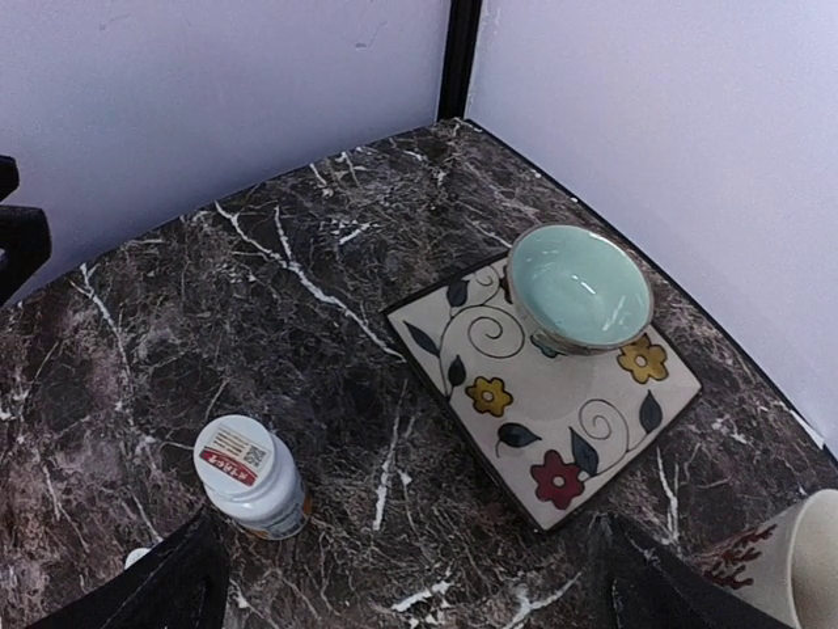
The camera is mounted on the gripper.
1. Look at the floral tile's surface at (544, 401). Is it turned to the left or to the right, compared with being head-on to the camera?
Right.
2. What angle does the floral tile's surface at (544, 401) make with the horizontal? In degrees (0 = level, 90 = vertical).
1 degree.
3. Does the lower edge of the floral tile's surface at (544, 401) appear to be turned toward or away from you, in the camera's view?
Toward.
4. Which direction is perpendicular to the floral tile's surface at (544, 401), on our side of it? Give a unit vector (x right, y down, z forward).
(0.10, -0.60, -0.80)
